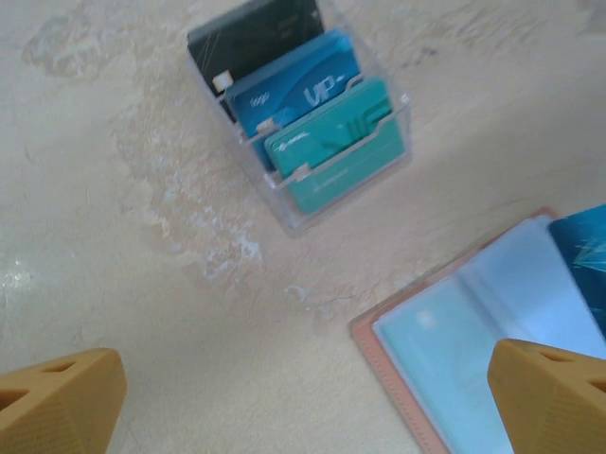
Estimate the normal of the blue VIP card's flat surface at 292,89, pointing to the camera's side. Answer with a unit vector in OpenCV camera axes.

(0.37, 0.30, -0.88)

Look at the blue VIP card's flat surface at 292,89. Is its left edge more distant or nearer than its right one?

nearer

